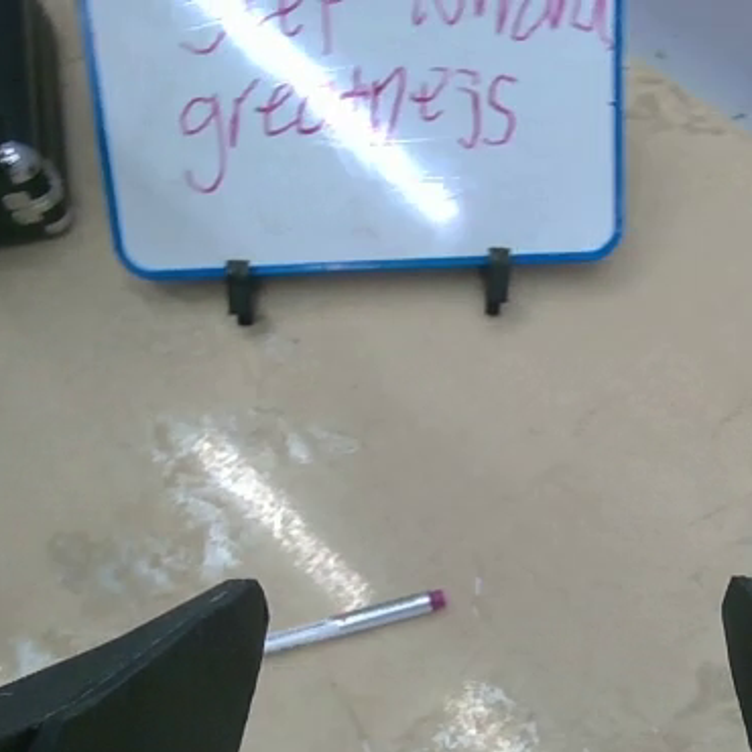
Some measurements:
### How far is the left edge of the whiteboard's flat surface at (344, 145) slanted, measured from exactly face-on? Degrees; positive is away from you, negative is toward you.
6

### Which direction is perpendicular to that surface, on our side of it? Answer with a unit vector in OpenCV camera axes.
(-0.07, 0.10, -0.99)

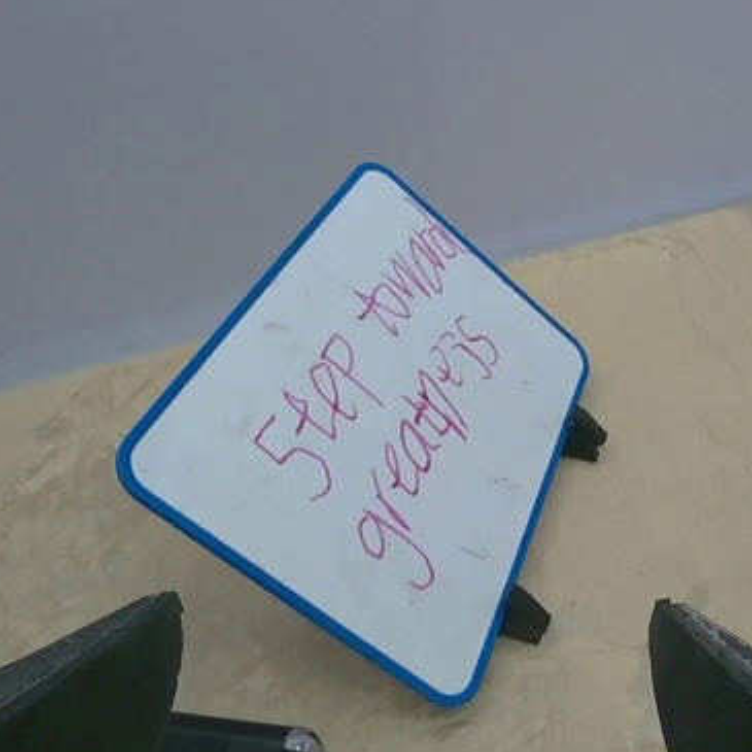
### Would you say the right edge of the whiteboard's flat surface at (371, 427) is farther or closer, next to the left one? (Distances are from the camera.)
farther

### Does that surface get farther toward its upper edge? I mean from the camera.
yes

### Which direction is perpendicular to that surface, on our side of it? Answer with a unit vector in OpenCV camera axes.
(0.51, -0.47, -0.72)

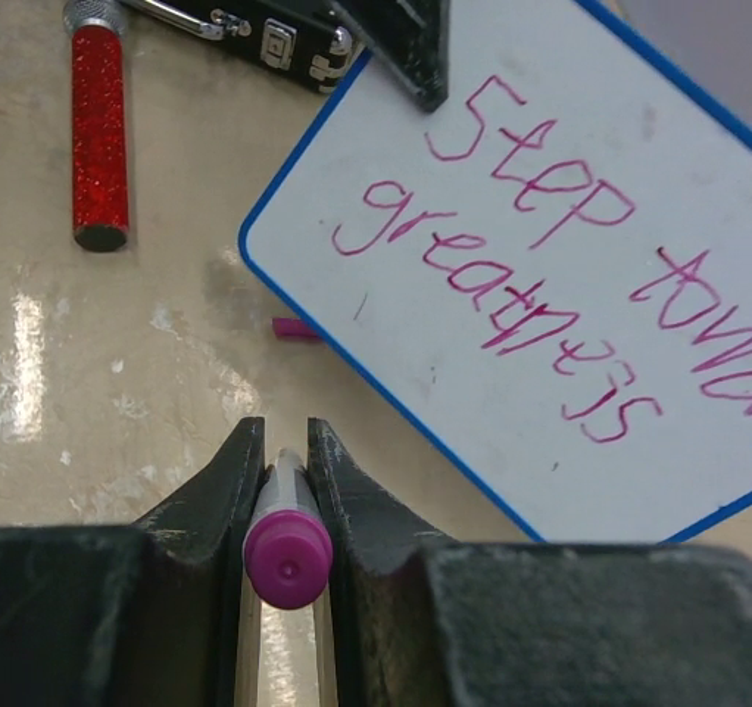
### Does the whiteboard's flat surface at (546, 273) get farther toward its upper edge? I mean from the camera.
no

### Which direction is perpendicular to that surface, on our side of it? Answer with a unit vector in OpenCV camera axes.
(-0.28, 0.30, -0.91)

